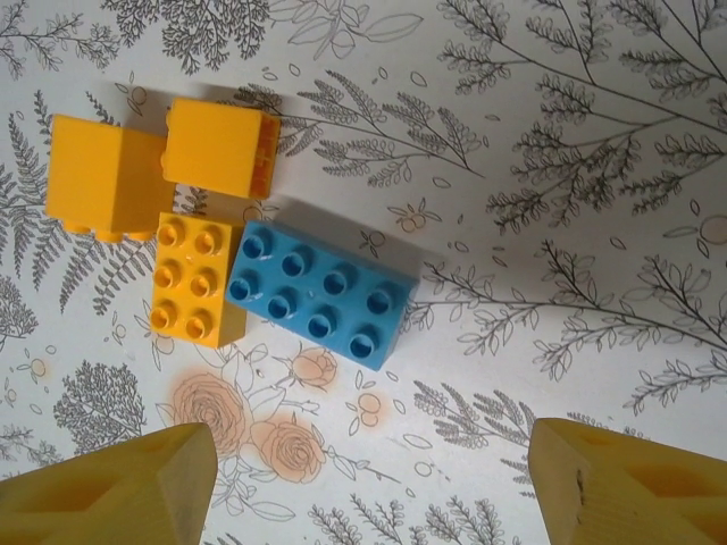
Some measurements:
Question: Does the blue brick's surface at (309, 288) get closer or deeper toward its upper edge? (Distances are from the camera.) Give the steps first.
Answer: Normal (right, down, forward): [-0.29, 0.11, -0.95]
Result: Closer

